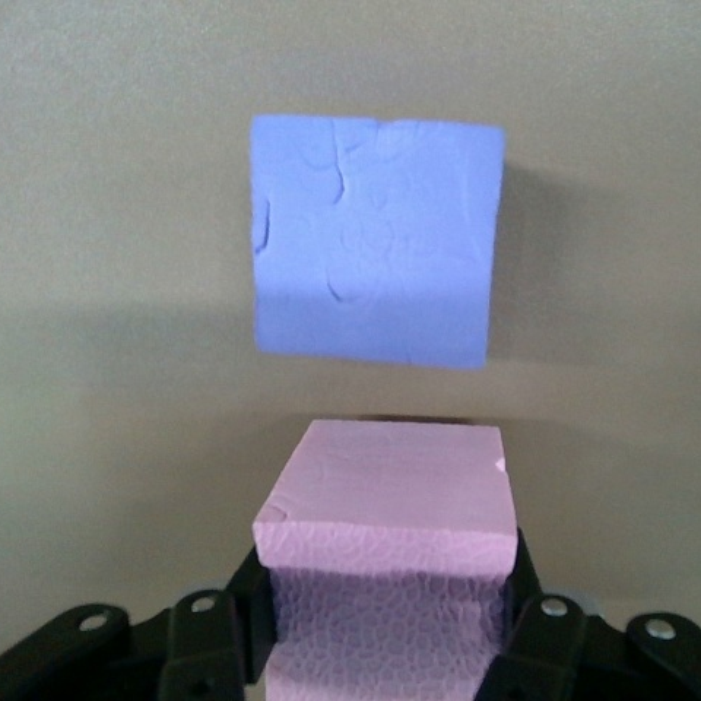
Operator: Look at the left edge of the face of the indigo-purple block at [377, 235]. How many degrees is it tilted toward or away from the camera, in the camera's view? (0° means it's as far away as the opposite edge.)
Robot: 6 degrees away
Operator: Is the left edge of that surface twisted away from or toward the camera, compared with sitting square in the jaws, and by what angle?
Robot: 1 degree away
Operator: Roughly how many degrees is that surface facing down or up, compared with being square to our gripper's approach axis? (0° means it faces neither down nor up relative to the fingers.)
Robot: 10 degrees down
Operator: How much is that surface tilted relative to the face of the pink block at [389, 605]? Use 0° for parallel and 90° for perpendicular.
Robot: 2 degrees
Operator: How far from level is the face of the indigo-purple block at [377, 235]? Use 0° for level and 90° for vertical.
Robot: 3 degrees
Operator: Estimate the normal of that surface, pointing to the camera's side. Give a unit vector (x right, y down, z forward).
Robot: [-0.14, 0.26, -0.96]
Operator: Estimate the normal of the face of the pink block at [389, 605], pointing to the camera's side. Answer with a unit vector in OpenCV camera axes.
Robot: [-0.17, 0.23, -0.96]
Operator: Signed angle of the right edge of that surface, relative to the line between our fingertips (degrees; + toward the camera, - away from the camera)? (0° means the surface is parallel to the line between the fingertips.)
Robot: 2
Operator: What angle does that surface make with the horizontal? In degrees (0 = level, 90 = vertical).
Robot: 4 degrees
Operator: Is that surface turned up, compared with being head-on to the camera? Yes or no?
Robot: no
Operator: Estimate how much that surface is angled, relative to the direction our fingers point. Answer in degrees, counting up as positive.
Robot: -9
